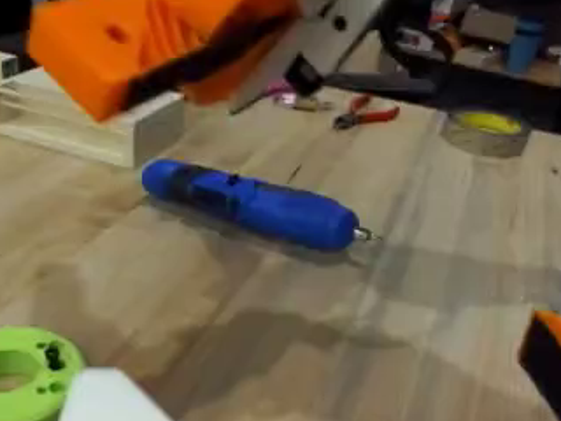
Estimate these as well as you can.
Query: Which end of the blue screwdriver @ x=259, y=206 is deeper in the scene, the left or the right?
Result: the left end
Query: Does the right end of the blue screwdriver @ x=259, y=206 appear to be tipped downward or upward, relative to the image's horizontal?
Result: downward
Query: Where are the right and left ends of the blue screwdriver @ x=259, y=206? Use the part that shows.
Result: x=376, y=242 and x=143, y=170
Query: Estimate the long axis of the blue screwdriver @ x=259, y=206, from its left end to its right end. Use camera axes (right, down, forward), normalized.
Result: (0.90, 0.28, -0.32)
